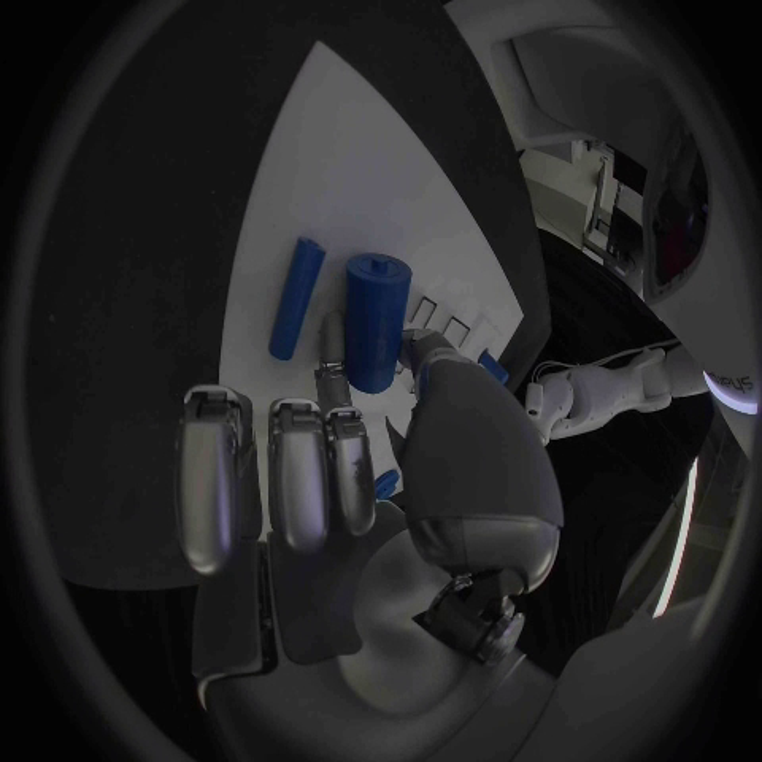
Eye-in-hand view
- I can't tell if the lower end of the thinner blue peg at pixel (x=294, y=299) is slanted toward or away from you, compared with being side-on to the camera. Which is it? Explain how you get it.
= Ends: lower (x=278, y=359); upper (x=313, y=240)
Axis, upper to lower (right, down, forward): x=-0.47, y=0.78, z=0.41
Result: away
